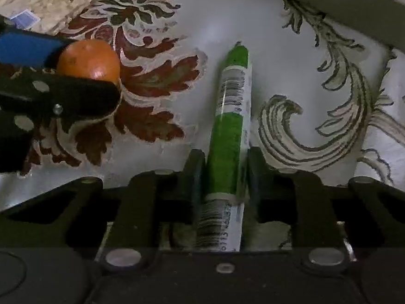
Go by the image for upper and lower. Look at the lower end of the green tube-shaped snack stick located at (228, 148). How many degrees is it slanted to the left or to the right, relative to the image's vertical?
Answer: Left by 6°
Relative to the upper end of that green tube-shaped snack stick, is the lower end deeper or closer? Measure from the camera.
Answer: Closer
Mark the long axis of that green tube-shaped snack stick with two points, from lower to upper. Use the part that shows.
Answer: (217, 252) and (238, 43)
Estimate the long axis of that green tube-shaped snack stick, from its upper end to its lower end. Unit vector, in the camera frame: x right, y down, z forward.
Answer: (-0.13, 0.68, -0.72)
